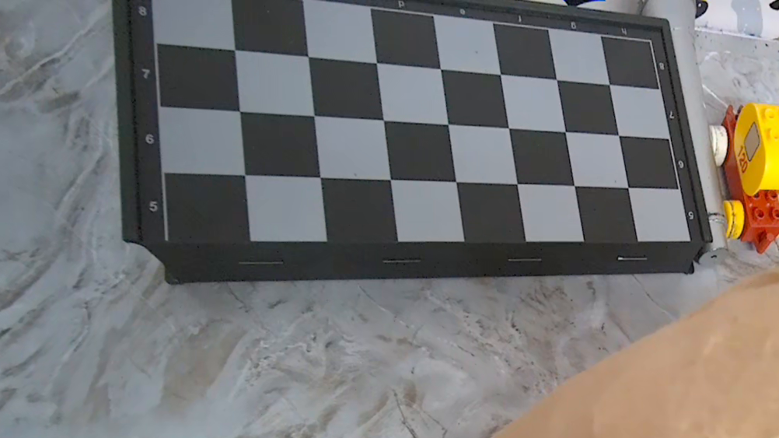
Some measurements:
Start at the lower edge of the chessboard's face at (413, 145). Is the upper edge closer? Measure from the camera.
No

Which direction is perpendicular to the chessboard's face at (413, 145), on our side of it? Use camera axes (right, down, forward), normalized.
(-0.11, -0.55, -0.83)

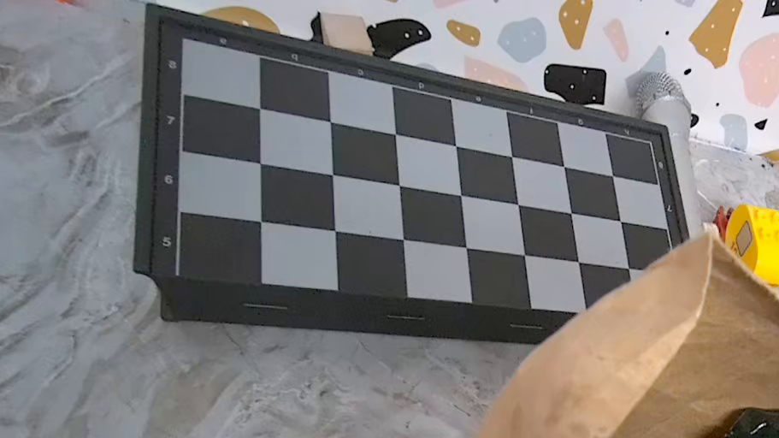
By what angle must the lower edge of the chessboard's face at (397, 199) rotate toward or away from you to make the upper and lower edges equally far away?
Turn it away from me by 42 degrees

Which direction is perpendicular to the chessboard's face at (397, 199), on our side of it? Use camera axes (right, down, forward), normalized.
(0.04, -0.65, -0.76)

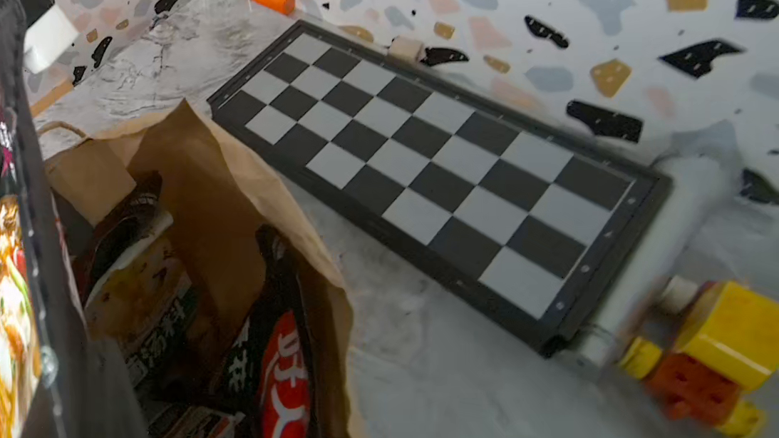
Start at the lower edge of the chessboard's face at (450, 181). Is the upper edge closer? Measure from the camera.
No

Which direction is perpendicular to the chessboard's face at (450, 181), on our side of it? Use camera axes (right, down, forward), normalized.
(0.17, -0.52, -0.84)

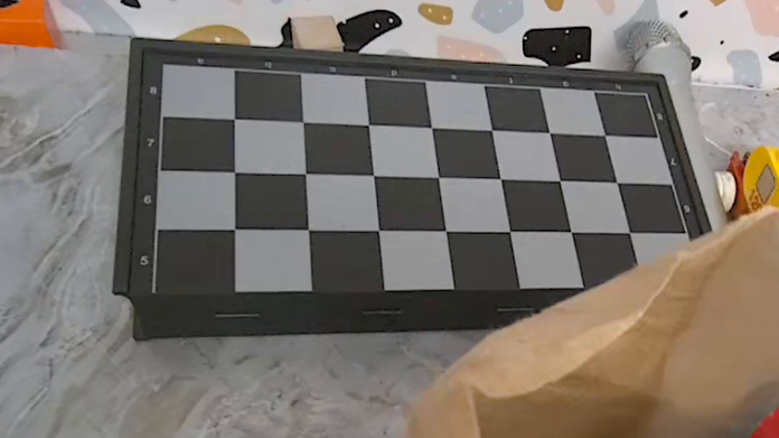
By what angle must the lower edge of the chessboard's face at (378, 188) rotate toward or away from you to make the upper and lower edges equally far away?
Turn it away from me by 43 degrees

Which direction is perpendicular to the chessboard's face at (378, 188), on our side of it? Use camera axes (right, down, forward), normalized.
(0.05, -0.65, -0.76)

